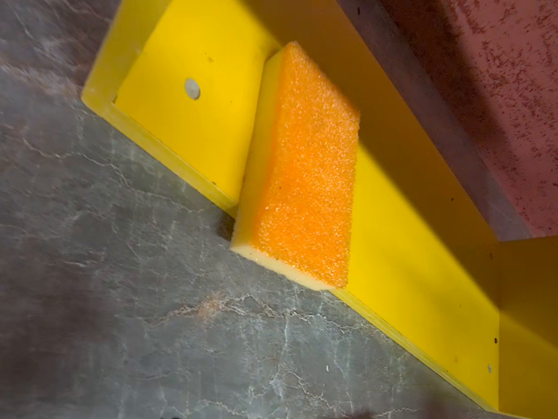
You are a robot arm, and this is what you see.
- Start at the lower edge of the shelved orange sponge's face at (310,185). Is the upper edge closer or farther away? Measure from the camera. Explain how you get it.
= Normal (right, down, forward): x=0.74, y=-0.22, z=-0.63
Result: Farther away.
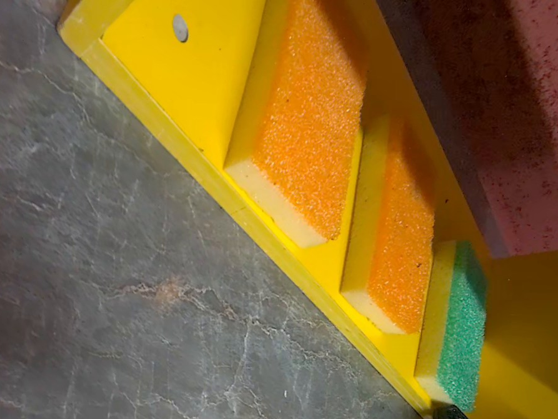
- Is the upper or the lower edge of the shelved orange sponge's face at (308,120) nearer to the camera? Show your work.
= Normal (right, down, forward): x=0.84, y=-0.21, z=-0.50
Result: The lower edge.
